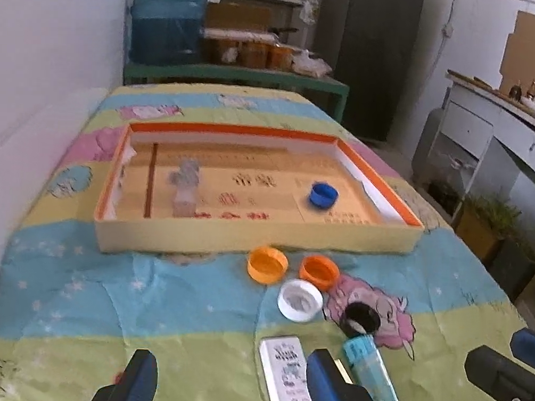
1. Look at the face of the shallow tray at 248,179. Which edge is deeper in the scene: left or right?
right
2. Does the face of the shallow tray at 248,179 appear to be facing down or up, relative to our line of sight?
up
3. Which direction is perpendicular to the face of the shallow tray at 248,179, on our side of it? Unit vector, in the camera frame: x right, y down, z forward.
[0.18, -0.84, -0.51]
